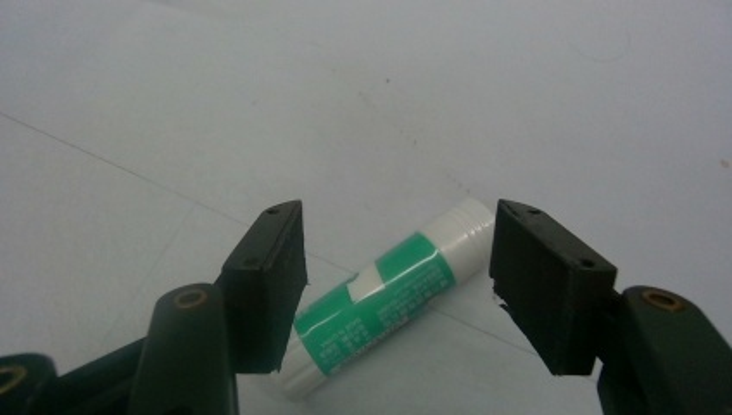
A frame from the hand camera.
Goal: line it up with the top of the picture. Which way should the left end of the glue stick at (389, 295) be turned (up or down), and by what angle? Turn it 38° up.
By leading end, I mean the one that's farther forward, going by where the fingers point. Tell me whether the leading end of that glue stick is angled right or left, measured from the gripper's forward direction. Right.
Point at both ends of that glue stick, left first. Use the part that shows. (277, 381) and (494, 213)
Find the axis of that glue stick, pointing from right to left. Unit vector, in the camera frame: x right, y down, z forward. x=-0.80, y=0.57, z=-0.19
